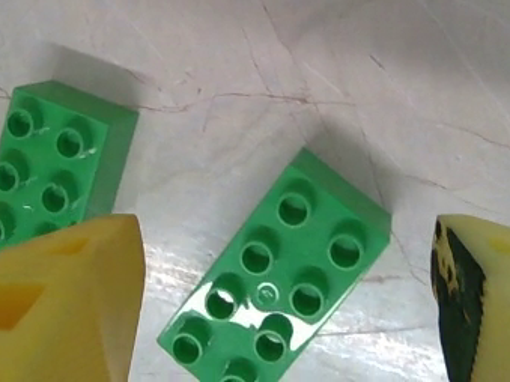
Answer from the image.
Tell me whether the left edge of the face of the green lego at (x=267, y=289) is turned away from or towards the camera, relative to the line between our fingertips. Away.
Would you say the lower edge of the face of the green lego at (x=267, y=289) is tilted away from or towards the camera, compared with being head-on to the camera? Away.
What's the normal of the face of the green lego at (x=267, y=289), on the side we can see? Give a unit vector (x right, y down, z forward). (-0.25, 0.26, -0.93)
